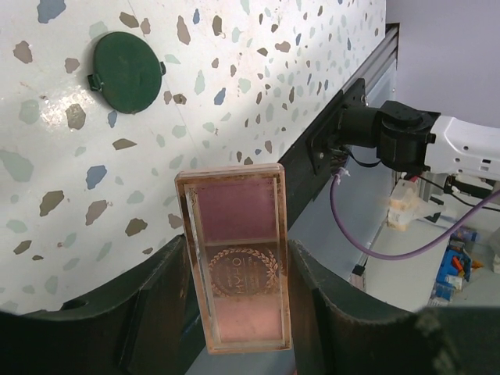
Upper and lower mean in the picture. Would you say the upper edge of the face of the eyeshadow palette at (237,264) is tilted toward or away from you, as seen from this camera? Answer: toward me
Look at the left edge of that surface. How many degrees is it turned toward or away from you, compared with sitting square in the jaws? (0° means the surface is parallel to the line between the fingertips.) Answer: 0 deg
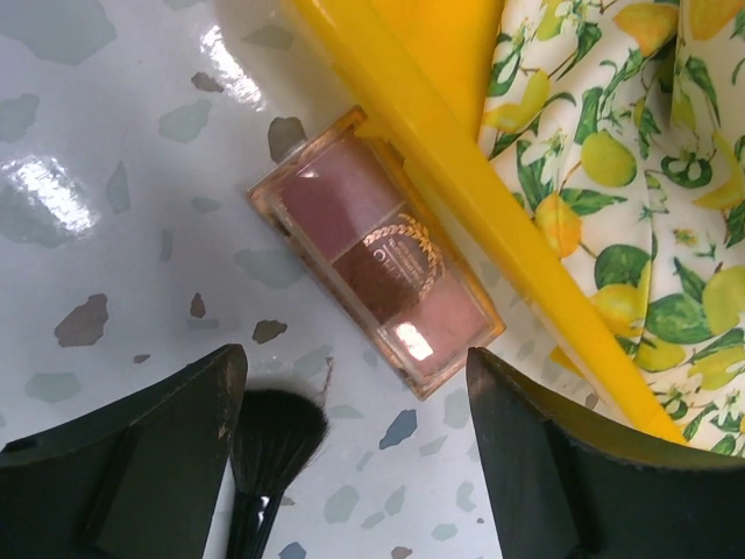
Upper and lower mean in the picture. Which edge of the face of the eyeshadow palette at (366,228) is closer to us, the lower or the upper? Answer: the upper edge
